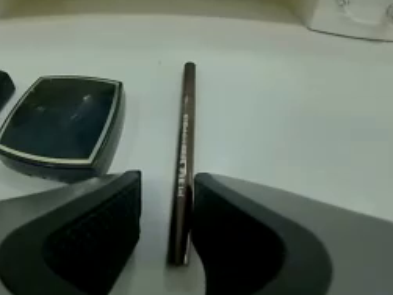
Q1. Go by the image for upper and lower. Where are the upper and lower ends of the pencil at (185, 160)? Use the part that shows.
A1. (190, 63) and (177, 266)

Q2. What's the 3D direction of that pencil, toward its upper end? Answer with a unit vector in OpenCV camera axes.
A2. x=0.02, y=-0.86, z=0.52

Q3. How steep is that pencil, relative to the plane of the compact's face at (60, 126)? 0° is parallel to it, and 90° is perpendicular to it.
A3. 1 degree

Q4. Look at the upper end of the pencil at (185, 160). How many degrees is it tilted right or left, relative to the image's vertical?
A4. 4 degrees right

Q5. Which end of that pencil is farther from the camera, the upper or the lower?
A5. Upper

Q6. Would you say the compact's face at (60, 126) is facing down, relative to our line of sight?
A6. No

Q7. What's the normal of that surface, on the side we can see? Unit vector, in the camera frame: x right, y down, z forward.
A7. x=0.07, y=-0.52, z=-0.85

